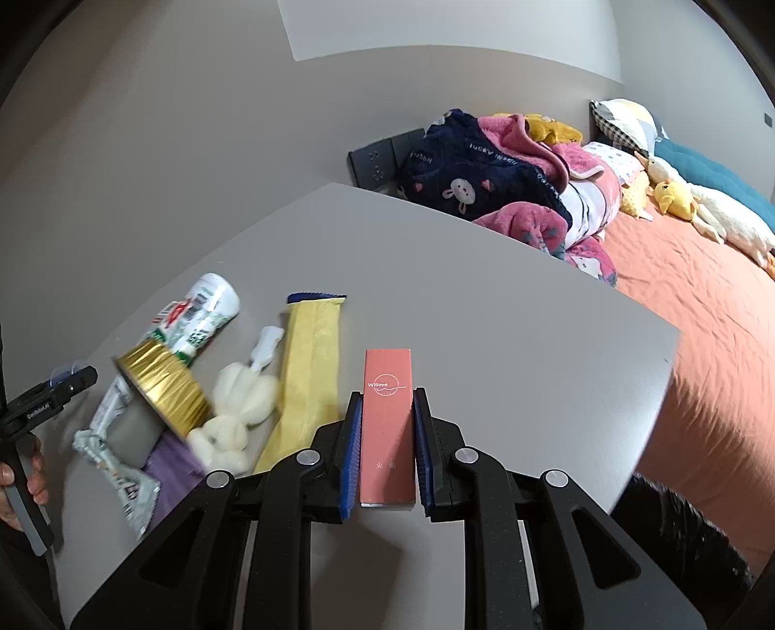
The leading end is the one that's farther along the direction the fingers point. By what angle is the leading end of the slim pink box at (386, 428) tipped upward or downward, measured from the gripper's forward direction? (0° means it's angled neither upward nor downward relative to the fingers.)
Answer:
Up by 33°.
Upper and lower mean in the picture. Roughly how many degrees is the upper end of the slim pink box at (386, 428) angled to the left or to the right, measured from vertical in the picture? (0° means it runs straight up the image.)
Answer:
Left by 1°.
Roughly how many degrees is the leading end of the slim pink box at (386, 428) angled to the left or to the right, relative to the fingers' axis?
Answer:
Left by 1°.
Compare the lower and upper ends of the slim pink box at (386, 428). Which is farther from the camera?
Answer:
Upper.
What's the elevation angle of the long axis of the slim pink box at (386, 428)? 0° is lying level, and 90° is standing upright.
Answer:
0°.
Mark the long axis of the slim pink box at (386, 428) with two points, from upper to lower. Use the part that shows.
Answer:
(385, 349) and (387, 506)
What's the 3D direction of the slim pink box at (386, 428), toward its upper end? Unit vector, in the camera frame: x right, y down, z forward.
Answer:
(-0.02, -0.72, 0.69)
